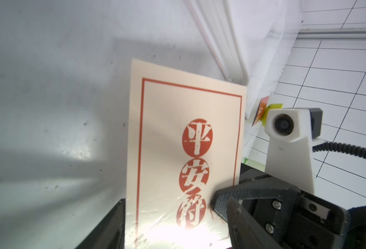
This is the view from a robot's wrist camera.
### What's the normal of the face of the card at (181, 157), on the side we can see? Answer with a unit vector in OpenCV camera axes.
x=0.54, y=0.17, z=-0.82

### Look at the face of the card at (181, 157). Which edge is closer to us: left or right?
Left.

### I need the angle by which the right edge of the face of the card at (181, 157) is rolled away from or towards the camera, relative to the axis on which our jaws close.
Away by 29°.

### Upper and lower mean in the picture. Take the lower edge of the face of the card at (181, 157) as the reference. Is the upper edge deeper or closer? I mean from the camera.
Closer.

